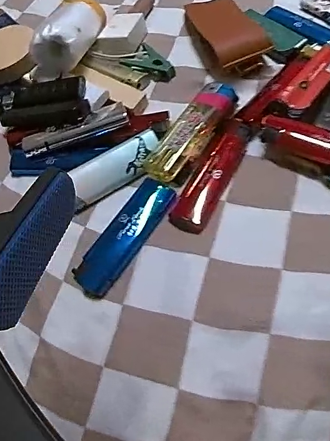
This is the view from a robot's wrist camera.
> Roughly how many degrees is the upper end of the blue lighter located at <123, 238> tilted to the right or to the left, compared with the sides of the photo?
36° right
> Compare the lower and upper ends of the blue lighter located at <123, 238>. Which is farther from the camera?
upper
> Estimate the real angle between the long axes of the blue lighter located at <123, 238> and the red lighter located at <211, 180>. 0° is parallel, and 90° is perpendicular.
2°
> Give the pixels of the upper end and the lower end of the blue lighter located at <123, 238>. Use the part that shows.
<163, 181> and <83, 293>
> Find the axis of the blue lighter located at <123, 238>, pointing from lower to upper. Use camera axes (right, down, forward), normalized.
[0.53, -0.79, 0.31]
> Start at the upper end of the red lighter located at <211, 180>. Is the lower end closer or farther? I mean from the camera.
closer
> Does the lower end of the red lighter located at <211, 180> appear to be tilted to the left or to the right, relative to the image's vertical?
left
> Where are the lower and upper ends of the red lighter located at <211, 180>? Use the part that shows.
<180, 230> and <242, 130>
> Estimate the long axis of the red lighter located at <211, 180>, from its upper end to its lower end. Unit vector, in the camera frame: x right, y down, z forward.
[-0.53, 0.80, -0.27]
